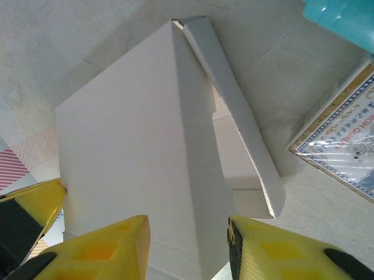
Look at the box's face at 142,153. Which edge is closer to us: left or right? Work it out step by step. Normal (right, down, forward): x=-0.68, y=0.09, z=-0.72
Result: Right.
